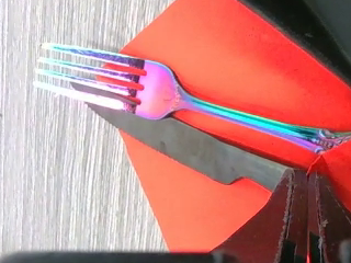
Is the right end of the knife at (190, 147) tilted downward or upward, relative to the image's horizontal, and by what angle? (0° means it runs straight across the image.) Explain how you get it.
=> Ends: right (283, 183); left (86, 107)
Result: 21° down.
